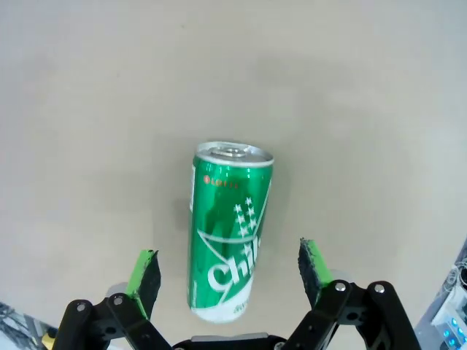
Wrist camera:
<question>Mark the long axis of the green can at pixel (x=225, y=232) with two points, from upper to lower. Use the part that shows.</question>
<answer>(x=233, y=142) and (x=217, y=322)</answer>
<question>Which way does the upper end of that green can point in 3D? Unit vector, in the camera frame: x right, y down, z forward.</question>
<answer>x=0.09, y=-0.95, z=-0.31</answer>
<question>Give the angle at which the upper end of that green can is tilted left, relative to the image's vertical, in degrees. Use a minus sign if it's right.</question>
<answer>-5</answer>
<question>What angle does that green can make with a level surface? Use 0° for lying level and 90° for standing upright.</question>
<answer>1°</answer>
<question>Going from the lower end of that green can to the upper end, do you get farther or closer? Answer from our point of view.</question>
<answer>closer</answer>
